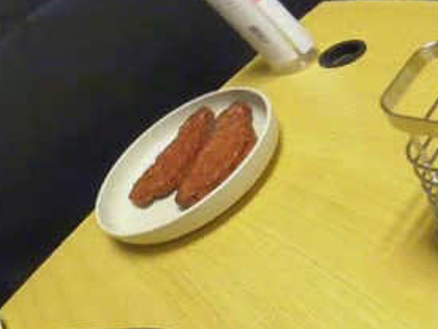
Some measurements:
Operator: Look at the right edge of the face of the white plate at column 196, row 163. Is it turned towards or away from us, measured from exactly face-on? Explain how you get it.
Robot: Normal (right, down, forward): [-0.61, -0.62, -0.49]
Result: Towards us
